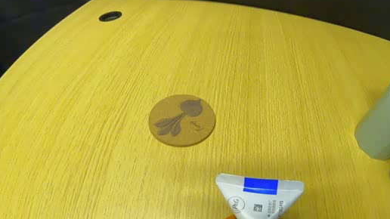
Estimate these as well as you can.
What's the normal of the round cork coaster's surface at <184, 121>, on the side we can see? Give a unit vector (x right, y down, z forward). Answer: [0.02, -0.65, -0.76]
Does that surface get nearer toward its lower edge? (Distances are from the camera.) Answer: Yes.
